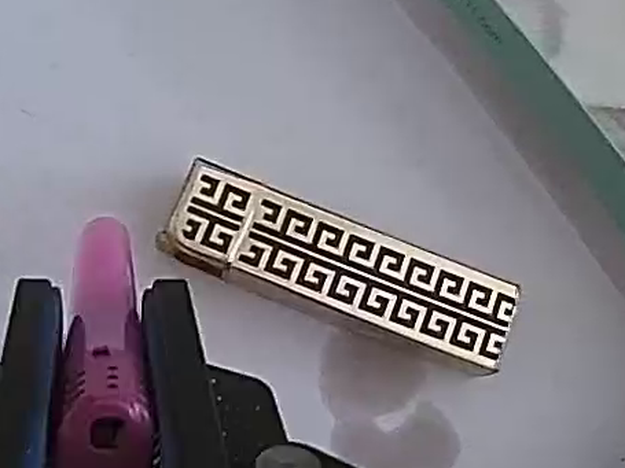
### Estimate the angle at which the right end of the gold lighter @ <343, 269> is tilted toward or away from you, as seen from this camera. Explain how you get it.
Ends: right <510, 334>; left <175, 201>
Axis, left to right (right, down, forward): x=0.92, y=0.37, z=0.07
Result: Away by 7°

